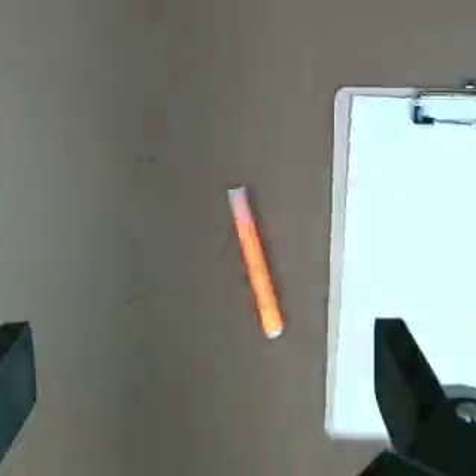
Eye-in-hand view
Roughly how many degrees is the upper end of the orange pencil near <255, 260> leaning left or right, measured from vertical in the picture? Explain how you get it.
Ends: upper <235, 187>; lower <276, 337>
Result: 15 deg left
